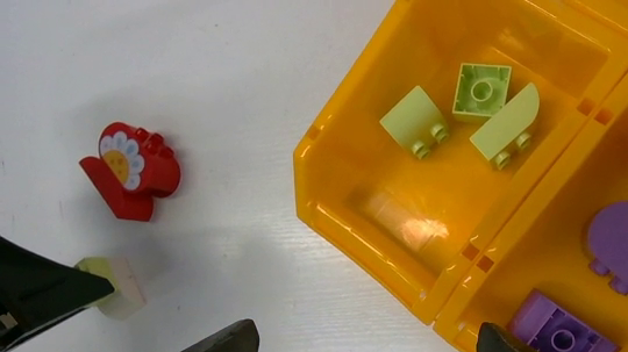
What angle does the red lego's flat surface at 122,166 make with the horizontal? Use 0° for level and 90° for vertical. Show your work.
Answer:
Normal (right, down, forward): [-0.42, -0.16, -0.89]
Up: [-0.44, -0.17, -0.88]
Result: 1°.
